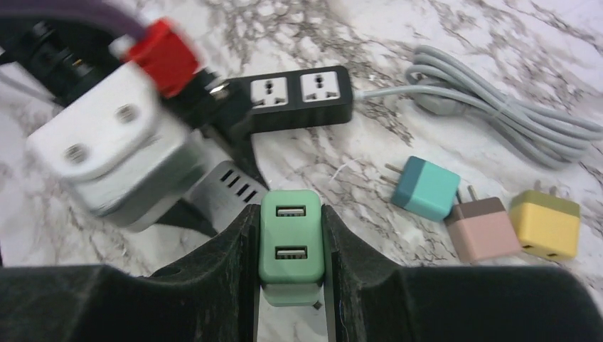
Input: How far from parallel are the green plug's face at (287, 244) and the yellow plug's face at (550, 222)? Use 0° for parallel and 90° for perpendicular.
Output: 8°
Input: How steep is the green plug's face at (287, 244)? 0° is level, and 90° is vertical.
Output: 6°
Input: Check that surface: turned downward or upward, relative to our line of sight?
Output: up
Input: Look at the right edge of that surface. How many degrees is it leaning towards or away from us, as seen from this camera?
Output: 2° towards
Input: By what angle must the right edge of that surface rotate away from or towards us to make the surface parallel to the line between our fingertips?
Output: turn it 1° towards us
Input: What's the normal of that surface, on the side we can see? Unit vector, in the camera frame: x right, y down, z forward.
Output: [0.00, -0.50, -0.87]
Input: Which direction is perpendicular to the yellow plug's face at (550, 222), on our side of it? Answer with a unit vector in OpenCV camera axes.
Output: [-0.09, -0.40, -0.91]
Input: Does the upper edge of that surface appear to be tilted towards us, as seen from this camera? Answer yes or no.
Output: no
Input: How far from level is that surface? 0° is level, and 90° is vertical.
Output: 2°
